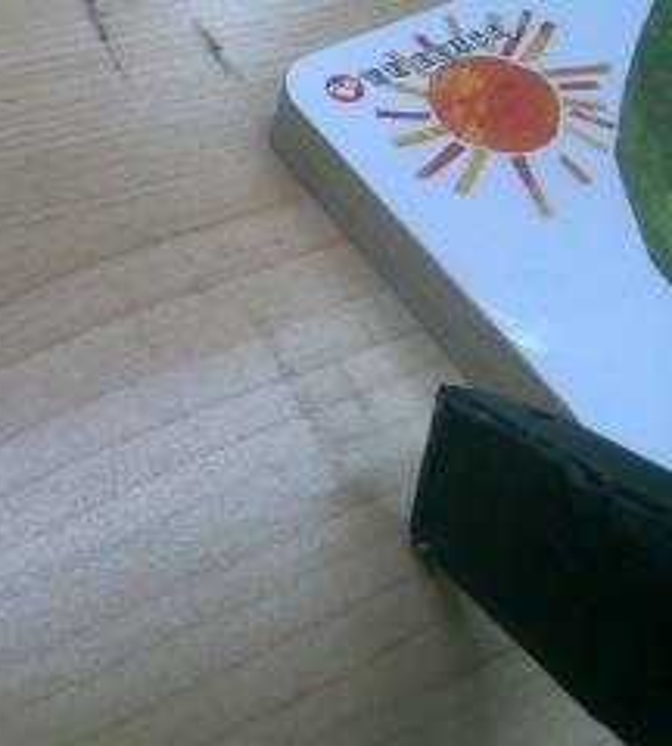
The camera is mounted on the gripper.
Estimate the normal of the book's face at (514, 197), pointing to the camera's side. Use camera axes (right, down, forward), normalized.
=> (0.36, -0.43, -0.83)
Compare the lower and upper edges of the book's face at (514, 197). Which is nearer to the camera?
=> lower
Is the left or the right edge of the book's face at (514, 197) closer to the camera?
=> left
